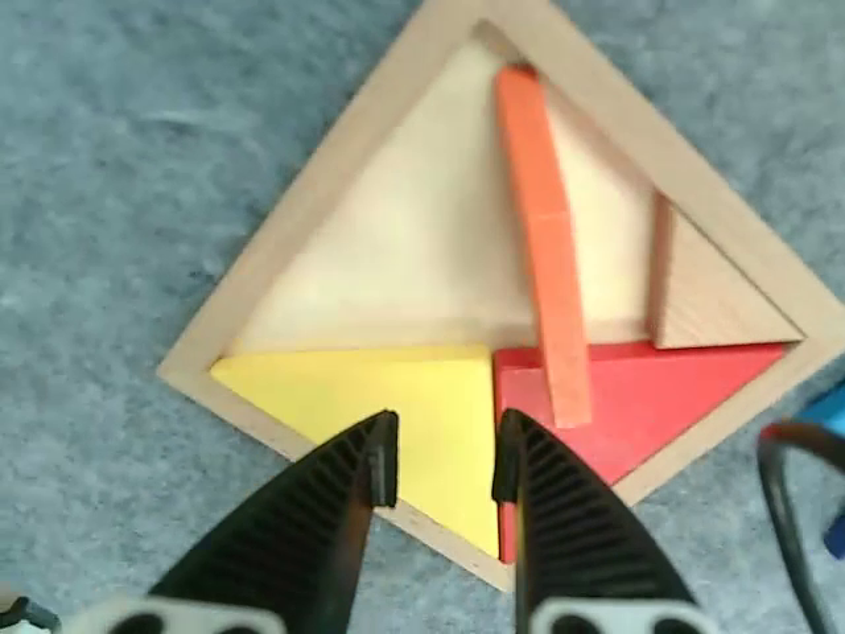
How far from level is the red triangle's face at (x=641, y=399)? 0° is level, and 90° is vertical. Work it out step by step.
Normal (right, down, forward): (-0.01, 0.47, -0.88)
Up: (-0.03, 0.45, -0.89)
Result: 2 degrees
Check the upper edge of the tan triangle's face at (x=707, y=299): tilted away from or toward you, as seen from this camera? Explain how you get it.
Normal (right, down, forward): (-0.03, 0.41, -0.91)
Result: toward
